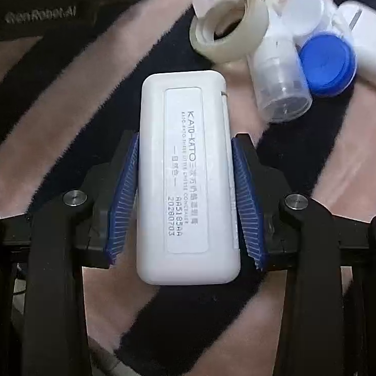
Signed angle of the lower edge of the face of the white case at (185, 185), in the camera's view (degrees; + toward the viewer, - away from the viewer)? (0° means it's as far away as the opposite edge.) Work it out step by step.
Normal (right, down, forward): x=-0.10, y=-0.20, z=-0.97
Result: 12
